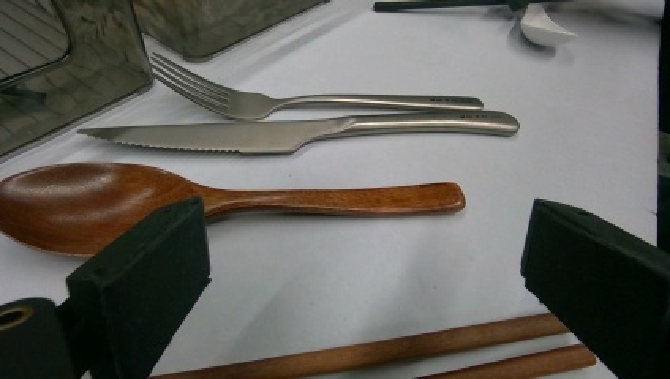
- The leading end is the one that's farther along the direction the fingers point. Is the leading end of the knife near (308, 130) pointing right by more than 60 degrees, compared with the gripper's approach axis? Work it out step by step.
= Ends: right (519, 117); left (80, 145)
Axis, left to right (right, down, forward): x=0.96, y=-0.11, z=0.26
Fingers: x=0.00, y=-0.32, z=0.95
Result: yes
